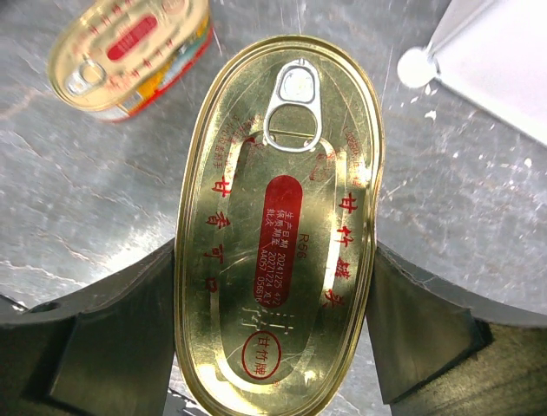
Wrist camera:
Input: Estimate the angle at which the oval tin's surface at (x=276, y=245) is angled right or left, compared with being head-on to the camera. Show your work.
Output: Normal (right, down, forward): (-0.03, 0.02, -1.00)
Result: 1 deg left
